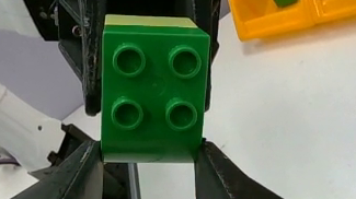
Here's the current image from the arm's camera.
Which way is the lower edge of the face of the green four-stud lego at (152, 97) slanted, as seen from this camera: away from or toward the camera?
away
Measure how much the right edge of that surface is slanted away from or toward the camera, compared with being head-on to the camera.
away by 3°
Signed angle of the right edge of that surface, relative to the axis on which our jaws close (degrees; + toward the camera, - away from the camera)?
-4
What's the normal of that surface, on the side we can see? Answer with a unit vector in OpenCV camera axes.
[0.11, 0.28, -0.95]
